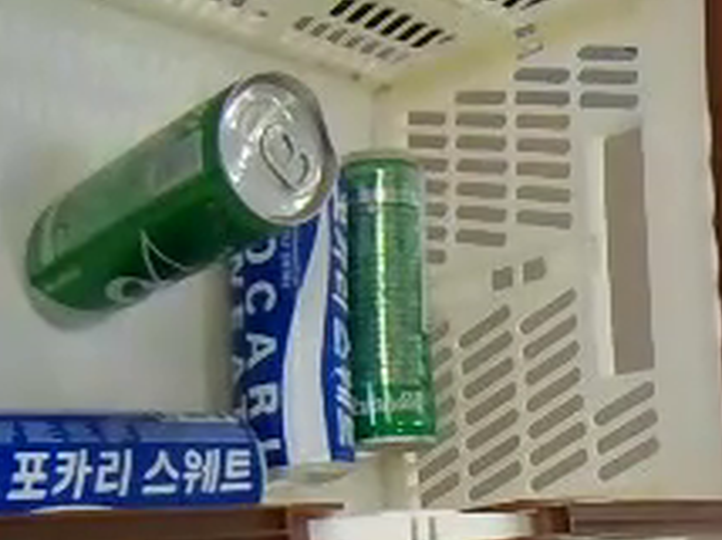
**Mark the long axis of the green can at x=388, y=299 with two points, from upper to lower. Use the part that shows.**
x=385, y=151 and x=396, y=447

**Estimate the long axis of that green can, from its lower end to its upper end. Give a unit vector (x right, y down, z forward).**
(-0.05, -0.96, 0.27)

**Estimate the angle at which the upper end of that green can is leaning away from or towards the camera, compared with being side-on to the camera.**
14 degrees away.

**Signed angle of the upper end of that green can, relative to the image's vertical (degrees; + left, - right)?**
2

